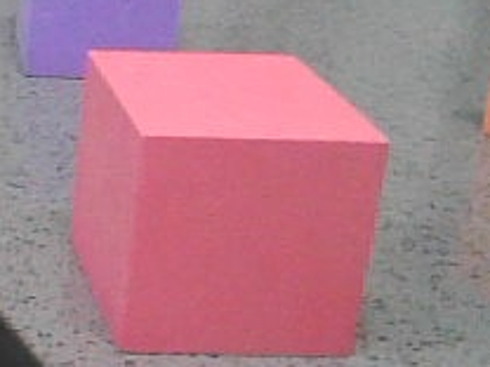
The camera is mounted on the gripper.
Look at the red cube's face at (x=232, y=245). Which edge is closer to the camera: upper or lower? upper
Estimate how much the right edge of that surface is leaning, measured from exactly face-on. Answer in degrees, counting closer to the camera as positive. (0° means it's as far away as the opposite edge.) -19
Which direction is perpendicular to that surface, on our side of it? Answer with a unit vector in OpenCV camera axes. (0.29, 0.44, -0.85)
